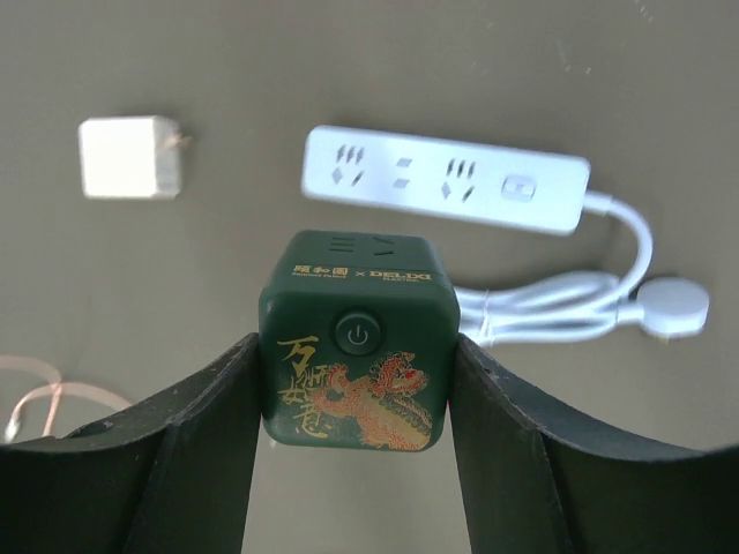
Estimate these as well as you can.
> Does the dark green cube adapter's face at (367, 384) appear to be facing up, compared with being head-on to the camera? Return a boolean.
False
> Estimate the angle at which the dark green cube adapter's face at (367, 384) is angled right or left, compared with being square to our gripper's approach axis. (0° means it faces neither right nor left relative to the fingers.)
0 degrees
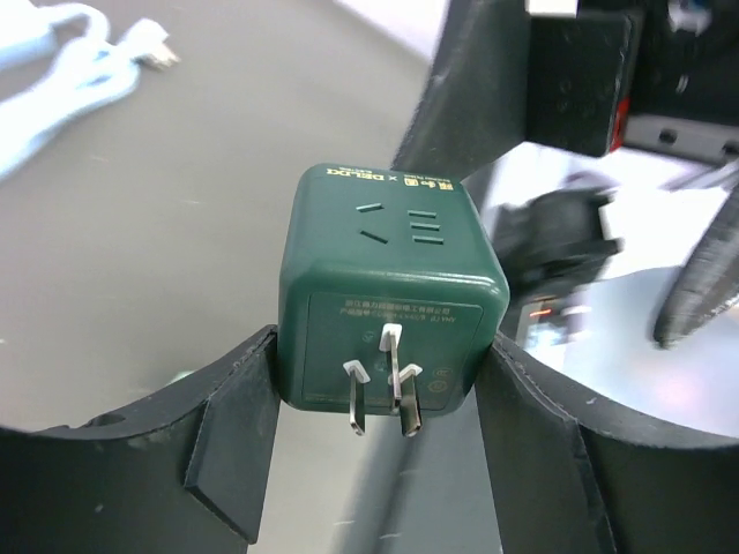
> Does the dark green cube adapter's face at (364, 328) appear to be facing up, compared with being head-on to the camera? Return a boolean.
False
